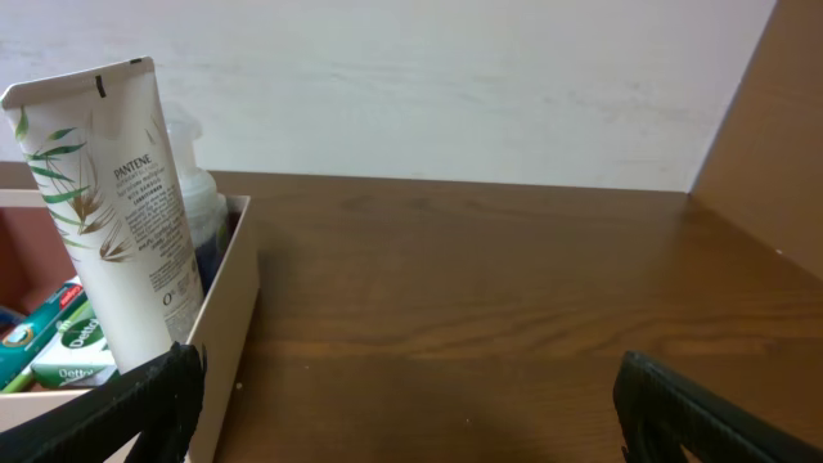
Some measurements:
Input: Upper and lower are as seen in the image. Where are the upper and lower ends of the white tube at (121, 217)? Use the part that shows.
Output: (73, 58) and (164, 358)
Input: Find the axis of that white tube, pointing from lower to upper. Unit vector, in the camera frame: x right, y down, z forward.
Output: x=-0.01, y=-0.92, z=-0.39
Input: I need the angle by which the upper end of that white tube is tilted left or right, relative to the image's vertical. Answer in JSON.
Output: {"direction": "left", "degrees": 17}
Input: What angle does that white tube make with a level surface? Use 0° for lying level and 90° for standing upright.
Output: 80 deg.
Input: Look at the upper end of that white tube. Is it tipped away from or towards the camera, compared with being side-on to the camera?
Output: Towards.
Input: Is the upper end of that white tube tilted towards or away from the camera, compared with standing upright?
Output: Away.
